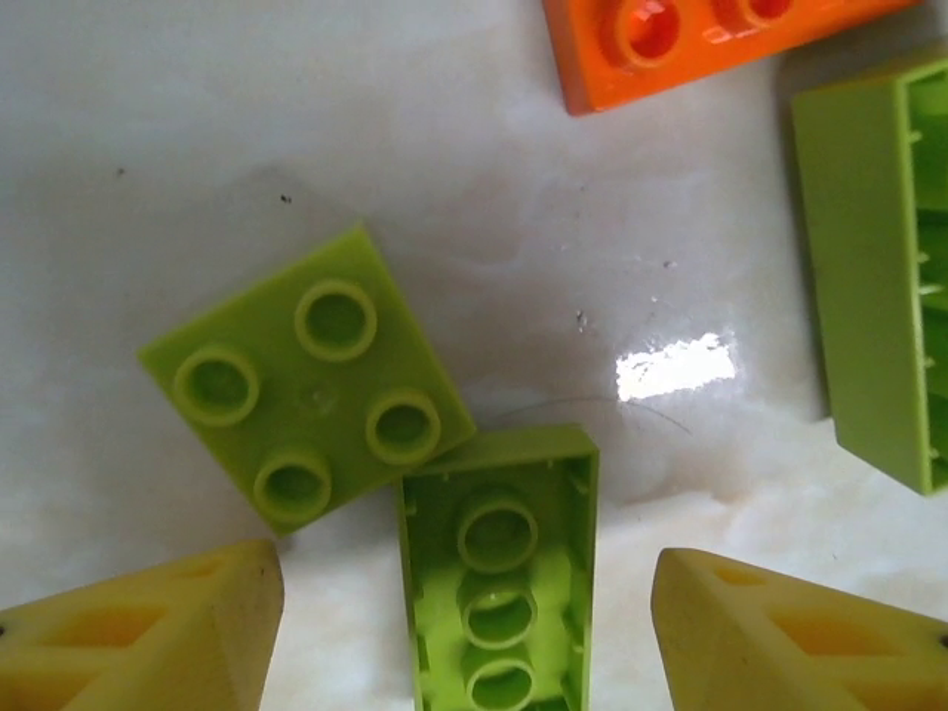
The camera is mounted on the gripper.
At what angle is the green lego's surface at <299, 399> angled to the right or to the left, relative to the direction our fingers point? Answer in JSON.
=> {"direction": "right", "degrees": 9}
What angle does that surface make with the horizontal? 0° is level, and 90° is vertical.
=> 3°
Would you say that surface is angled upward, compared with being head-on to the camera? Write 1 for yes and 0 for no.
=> 0
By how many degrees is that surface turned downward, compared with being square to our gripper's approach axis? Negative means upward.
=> -10
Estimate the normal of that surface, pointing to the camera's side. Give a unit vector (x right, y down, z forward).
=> x=0.16, y=0.26, z=-0.95
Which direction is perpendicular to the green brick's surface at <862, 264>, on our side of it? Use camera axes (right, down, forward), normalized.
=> x=-0.92, y=0.37, z=-0.09
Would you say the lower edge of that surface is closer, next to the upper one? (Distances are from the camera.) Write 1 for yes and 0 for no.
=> 0
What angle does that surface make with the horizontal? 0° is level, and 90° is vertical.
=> 88°
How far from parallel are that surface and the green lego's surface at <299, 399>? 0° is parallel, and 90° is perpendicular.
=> 88°
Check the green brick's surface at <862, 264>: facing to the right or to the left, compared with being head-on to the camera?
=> left
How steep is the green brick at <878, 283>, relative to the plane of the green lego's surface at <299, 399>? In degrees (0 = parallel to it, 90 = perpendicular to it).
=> 1°
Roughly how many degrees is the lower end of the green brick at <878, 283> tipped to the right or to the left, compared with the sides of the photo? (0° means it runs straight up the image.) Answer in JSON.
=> {"direction": "right", "degrees": 5}
